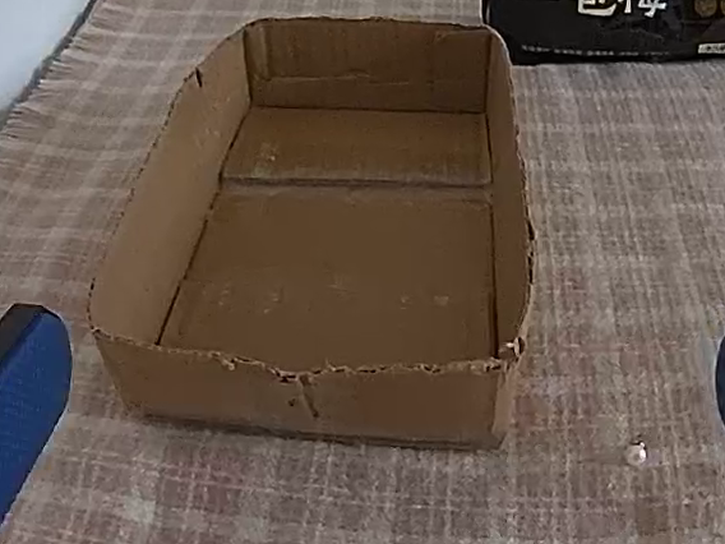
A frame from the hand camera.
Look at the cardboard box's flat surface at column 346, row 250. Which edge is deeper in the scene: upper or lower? Upper
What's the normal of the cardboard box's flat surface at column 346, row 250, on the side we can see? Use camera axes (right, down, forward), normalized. x=-0.04, y=-0.70, z=-0.71
